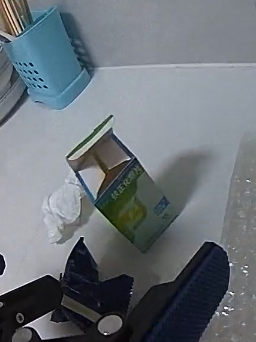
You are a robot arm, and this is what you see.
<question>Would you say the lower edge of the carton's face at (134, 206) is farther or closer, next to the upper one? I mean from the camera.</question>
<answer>Farther</answer>
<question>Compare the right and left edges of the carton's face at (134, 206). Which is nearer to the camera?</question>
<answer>Left</answer>
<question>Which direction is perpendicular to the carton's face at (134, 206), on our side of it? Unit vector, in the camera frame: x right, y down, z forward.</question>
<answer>x=0.48, y=0.36, z=-0.80</answer>
